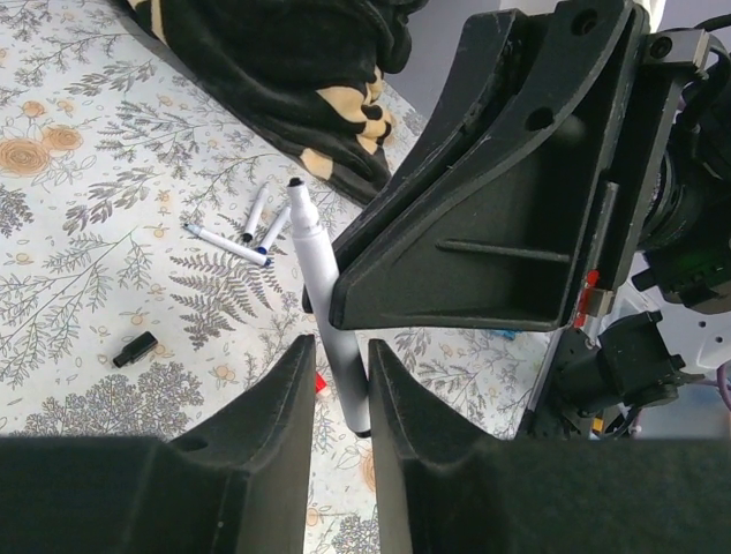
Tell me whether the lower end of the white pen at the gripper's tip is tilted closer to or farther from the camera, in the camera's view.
farther

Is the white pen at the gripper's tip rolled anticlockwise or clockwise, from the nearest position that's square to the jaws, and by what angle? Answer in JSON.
{"direction": "anticlockwise", "degrees": 13}

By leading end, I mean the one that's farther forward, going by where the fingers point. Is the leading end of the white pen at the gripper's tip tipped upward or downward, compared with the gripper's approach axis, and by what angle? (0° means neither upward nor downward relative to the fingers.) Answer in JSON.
{"direction": "up", "degrees": 70}

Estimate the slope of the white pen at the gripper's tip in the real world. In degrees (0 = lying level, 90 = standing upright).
42 deg

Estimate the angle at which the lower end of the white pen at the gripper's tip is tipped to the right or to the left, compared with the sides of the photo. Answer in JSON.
{"direction": "right", "degrees": 16}

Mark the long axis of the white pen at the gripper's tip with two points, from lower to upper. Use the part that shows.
(364, 437) and (291, 179)

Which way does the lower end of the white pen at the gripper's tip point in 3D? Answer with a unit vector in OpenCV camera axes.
[0.20, 0.85, 0.48]

